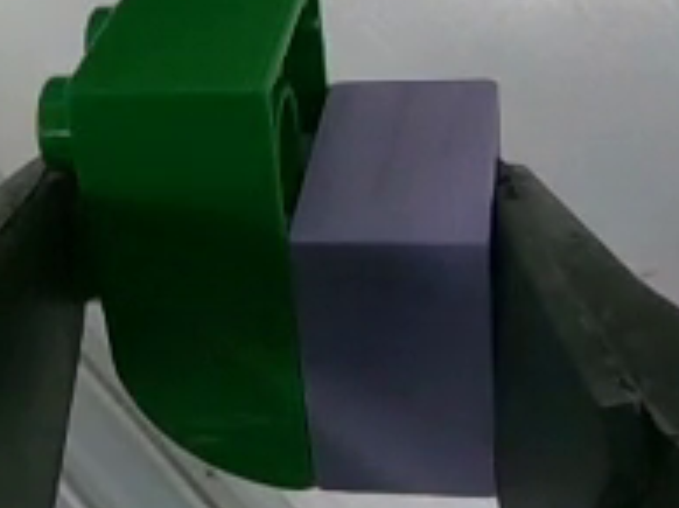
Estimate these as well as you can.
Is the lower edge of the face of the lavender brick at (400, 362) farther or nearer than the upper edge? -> farther
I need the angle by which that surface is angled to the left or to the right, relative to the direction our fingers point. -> left by 10°
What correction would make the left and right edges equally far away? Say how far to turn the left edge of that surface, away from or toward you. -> turn it toward me by 9°
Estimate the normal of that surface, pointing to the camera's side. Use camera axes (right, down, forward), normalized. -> x=-0.16, y=0.55, z=-0.82
